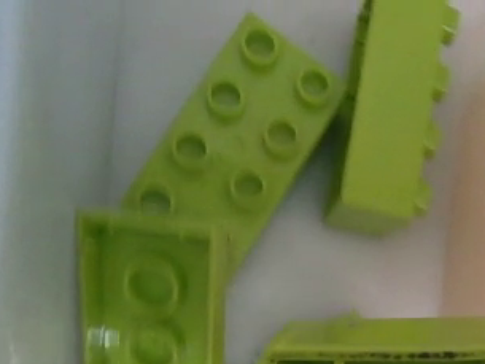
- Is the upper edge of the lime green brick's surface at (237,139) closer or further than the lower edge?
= Further
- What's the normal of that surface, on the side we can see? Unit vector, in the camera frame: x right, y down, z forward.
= (0.04, -0.24, -0.97)
